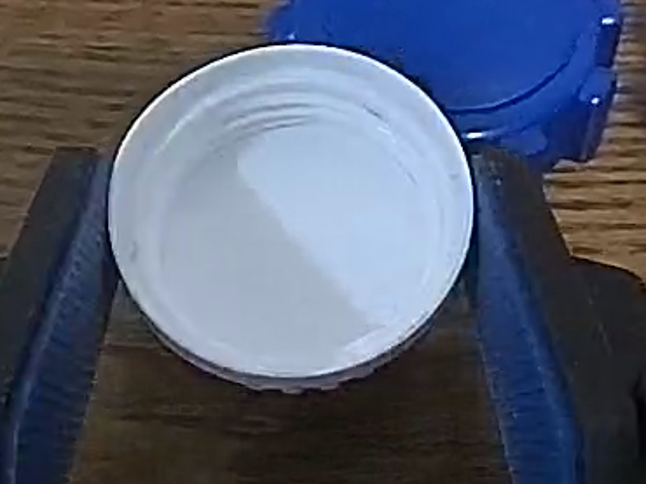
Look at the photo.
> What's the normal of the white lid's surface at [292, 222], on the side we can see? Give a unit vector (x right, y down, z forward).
(0.01, -0.39, -0.92)
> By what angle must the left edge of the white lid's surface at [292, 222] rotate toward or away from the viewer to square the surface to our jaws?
turn it toward the viewer by 2 degrees
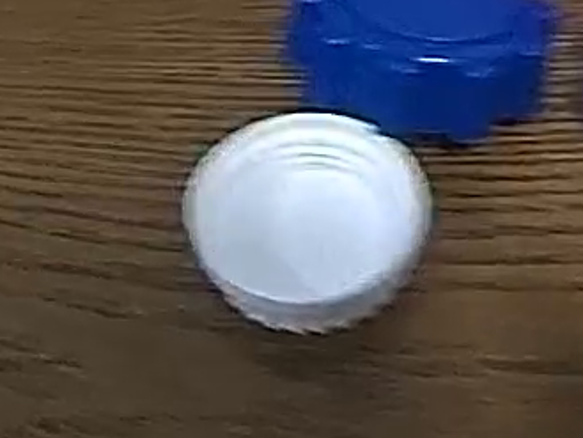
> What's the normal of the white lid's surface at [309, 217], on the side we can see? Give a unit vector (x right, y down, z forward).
(-0.05, -0.50, -0.87)
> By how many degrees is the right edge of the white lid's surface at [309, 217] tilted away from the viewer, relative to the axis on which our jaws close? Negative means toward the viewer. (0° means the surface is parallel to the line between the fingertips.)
-5
